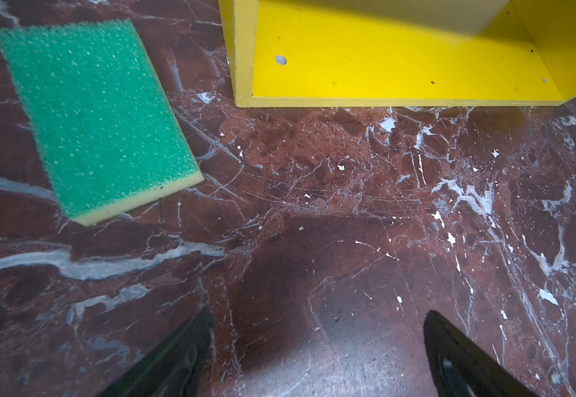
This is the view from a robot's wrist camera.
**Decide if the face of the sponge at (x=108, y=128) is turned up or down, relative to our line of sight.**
up

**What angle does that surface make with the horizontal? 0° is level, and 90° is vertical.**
2°

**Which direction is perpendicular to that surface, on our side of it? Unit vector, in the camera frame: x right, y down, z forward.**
(0.22, -0.28, -0.93)

